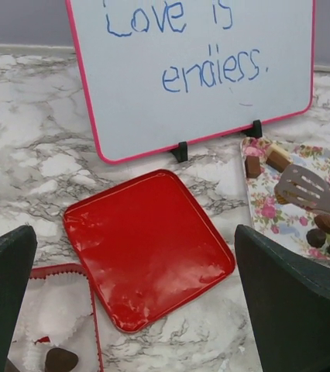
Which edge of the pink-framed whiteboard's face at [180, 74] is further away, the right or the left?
Right.
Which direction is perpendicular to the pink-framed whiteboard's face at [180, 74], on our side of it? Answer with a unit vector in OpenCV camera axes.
x=0.45, y=0.27, z=-0.85
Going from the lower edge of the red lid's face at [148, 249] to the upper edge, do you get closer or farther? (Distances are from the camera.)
Farther.
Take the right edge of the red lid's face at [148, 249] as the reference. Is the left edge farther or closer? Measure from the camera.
Closer.
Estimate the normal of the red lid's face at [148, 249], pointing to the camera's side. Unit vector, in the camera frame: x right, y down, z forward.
x=0.21, y=-0.52, z=-0.83
